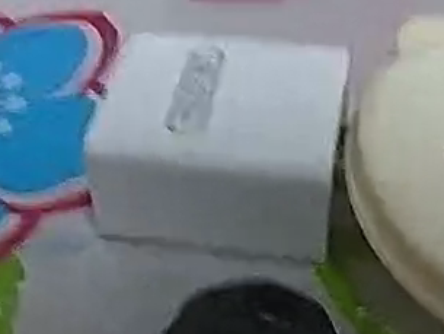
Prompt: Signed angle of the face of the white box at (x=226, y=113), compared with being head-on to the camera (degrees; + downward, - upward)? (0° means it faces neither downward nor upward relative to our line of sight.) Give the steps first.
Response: Normal (right, down, forward): (-0.04, -0.71, -0.70)
Result: -49

